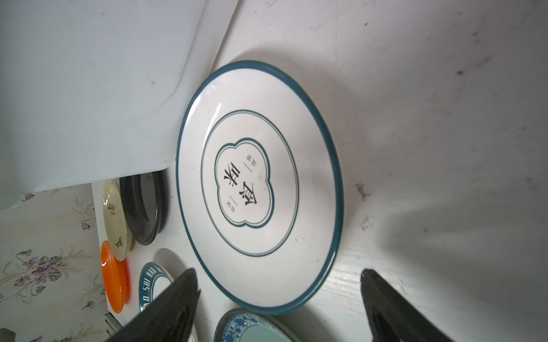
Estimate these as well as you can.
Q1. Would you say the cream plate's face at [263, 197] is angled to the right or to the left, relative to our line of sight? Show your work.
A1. Normal (right, down, forward): [-0.62, 0.09, -0.78]
Result: Left

